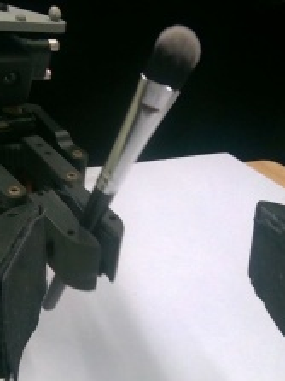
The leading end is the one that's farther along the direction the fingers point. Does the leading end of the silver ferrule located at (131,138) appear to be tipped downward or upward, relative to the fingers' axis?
down
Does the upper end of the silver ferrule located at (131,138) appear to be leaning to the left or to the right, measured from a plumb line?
right
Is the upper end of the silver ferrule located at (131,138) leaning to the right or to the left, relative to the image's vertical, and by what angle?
26° right
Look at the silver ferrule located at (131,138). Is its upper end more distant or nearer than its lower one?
nearer
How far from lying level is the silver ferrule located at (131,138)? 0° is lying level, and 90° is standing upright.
64°
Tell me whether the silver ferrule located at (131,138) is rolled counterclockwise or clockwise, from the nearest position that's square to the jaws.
CW
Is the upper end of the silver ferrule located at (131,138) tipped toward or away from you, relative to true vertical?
toward
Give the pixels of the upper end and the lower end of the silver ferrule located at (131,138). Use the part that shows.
(159,81) and (105,193)
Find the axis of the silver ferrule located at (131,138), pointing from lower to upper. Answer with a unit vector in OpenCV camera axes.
(0.38, -0.64, -0.67)
